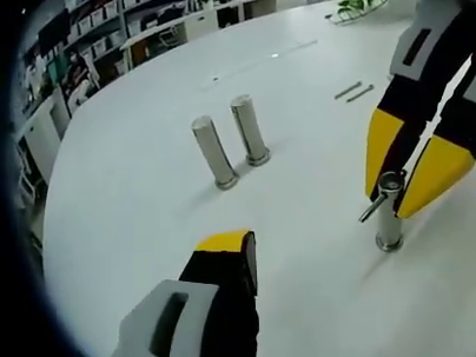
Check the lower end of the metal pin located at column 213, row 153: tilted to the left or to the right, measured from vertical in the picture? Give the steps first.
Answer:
Ends: lower column 231, row 187; upper column 198, row 117
Result: To the right
